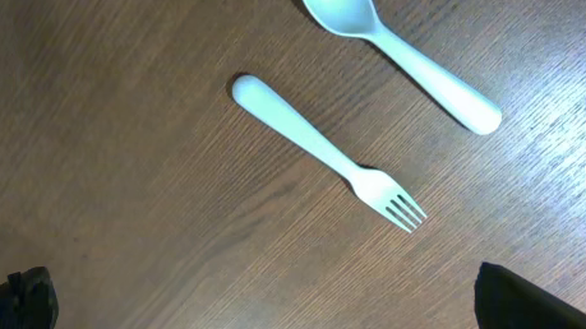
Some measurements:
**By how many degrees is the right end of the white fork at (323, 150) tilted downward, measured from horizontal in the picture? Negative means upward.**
38

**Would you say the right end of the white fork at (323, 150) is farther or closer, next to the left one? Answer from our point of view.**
farther

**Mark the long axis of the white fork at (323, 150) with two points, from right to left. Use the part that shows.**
(419, 224) and (234, 81)

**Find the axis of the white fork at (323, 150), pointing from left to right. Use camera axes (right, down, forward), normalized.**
x=0.78, y=0.59, z=0.21

